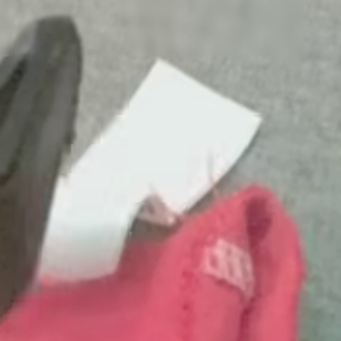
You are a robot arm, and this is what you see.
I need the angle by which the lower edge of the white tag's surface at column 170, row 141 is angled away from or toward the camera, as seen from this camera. Toward the camera by 34°.
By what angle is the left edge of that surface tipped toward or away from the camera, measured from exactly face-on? Toward the camera by 1°.
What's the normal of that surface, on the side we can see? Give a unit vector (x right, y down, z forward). (0.01, -0.53, -0.85)
